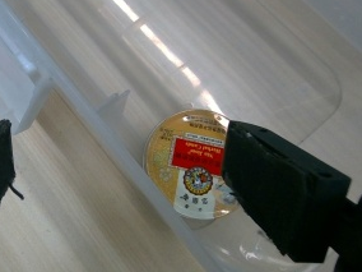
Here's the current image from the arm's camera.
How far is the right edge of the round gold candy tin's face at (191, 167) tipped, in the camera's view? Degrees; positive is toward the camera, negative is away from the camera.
-17
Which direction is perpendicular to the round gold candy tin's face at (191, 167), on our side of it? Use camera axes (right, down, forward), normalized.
[0.26, -0.15, -0.95]
